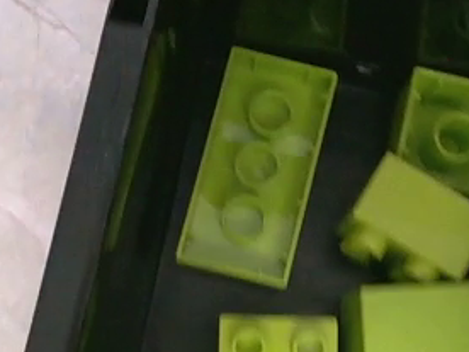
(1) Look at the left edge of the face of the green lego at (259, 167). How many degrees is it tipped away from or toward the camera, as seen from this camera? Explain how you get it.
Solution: Normal (right, down, forward): x=0.03, y=-0.15, z=-0.99
Result: 4 deg toward
